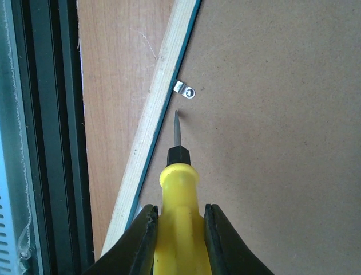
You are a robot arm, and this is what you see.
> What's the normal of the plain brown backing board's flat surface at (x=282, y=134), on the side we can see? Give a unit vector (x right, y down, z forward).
(-0.24, 0.19, -0.95)
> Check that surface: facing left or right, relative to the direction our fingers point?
left
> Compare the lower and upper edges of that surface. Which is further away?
the lower edge
